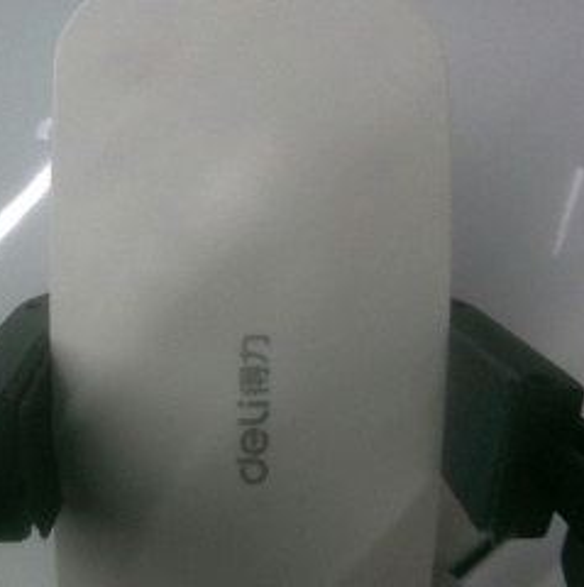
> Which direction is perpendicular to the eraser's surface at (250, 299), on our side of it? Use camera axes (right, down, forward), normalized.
(0.19, 0.00, -0.98)
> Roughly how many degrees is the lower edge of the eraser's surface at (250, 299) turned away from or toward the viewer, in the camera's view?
0 deg
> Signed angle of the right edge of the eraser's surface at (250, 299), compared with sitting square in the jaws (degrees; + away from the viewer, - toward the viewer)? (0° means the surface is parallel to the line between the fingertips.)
0
